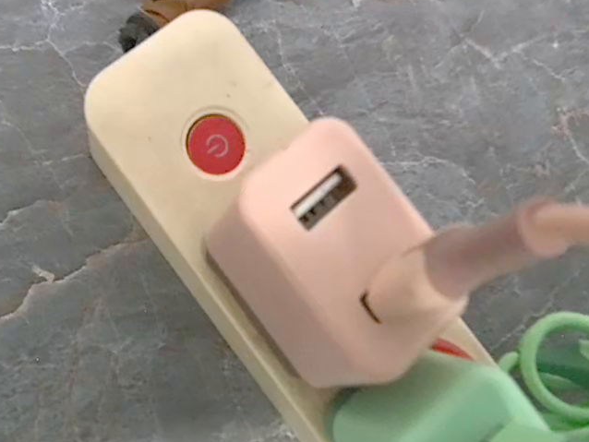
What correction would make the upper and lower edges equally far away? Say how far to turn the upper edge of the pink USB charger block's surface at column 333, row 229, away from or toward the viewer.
turn it toward the viewer by 5°
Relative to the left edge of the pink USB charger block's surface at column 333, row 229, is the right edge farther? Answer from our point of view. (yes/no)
yes
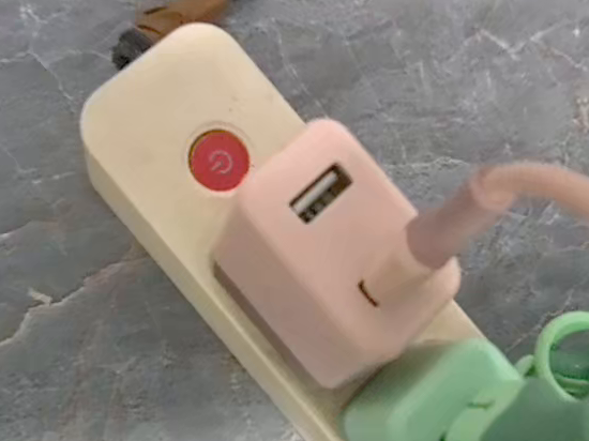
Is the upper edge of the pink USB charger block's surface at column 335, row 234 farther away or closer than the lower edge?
farther away
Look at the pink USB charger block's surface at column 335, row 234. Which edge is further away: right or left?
right
